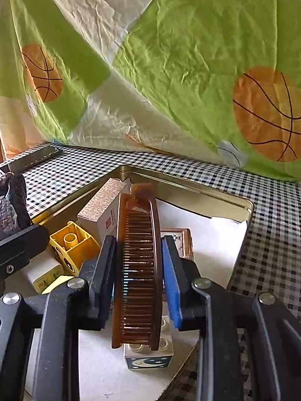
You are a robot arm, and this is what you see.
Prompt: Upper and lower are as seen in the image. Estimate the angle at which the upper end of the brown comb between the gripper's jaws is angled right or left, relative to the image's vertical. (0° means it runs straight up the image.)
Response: 0 degrees

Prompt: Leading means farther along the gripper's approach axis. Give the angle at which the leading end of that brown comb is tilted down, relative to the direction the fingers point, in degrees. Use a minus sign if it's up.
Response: -40

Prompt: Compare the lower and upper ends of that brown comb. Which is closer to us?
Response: lower

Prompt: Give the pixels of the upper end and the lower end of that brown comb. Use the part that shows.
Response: <137, 183> and <137, 350>

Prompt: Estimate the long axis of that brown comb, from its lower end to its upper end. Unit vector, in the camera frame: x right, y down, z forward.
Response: [-0.03, -0.85, 0.52]

